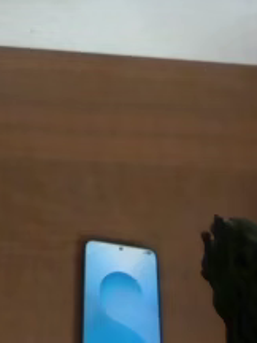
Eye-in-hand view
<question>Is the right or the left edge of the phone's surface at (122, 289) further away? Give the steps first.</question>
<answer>Normal (right, down, forward): [0.34, -0.38, -0.86]
Result: the right edge</answer>
